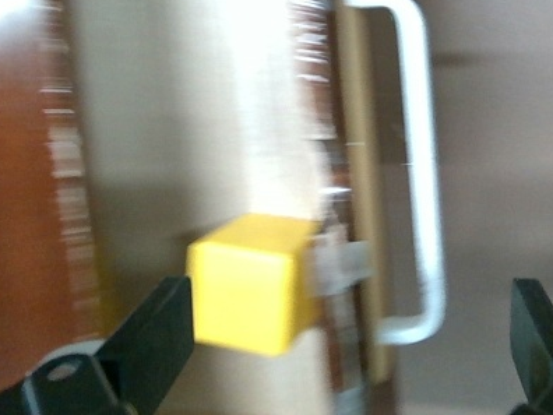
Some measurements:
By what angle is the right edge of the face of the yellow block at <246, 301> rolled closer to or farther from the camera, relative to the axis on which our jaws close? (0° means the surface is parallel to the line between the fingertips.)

closer to the camera by 15°

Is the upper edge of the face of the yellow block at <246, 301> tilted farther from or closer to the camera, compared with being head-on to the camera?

closer to the camera

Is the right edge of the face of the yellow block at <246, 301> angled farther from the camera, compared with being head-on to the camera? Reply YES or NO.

NO

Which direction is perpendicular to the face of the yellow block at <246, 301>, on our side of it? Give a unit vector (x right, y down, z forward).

x=-0.44, y=0.27, z=-0.86

